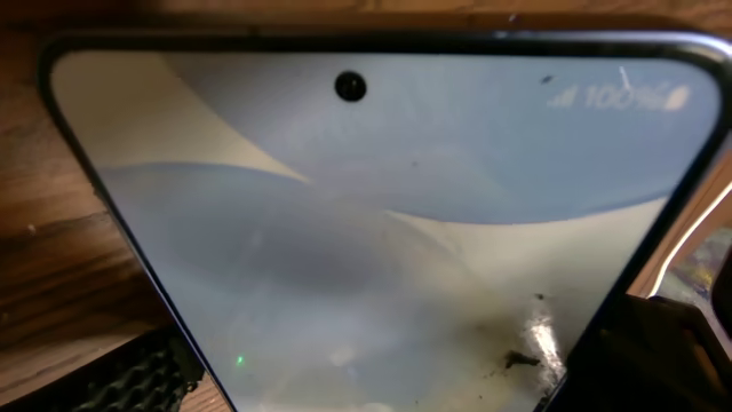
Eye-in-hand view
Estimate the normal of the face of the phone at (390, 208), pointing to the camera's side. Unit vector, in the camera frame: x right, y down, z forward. x=-0.10, y=0.56, z=-0.82
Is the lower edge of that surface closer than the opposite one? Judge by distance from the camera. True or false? False.
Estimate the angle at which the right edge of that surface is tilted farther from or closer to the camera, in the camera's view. 3° closer to the camera.
